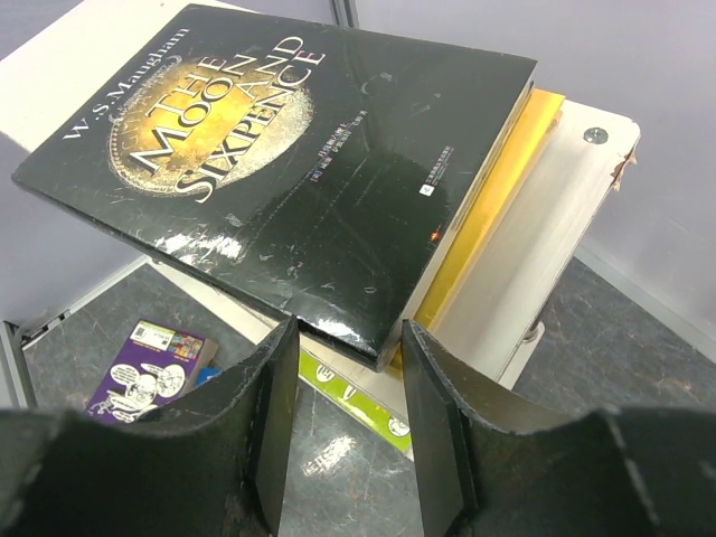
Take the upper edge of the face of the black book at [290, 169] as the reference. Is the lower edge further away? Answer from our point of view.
No

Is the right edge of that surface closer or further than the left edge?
Closer

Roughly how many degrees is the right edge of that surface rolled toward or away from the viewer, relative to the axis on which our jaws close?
10° toward

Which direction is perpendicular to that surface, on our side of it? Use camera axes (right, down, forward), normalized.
x=-0.18, y=-0.48, z=-0.86

